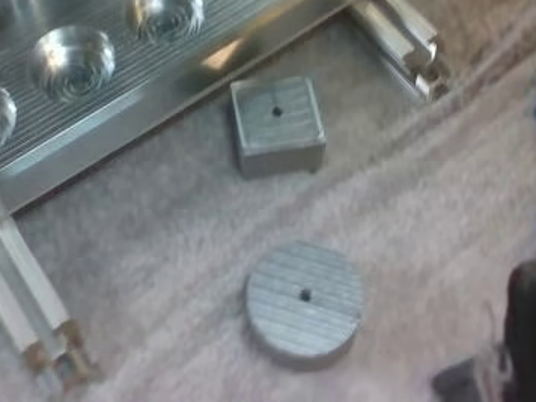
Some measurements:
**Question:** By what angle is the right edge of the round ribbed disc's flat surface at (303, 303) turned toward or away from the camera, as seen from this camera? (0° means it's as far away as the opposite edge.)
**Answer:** Away from the camera by 2 deg

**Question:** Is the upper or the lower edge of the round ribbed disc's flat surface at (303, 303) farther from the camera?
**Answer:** The upper edge

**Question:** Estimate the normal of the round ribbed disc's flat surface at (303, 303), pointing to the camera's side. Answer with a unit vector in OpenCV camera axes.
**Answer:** (0.00, -0.39, -0.92)

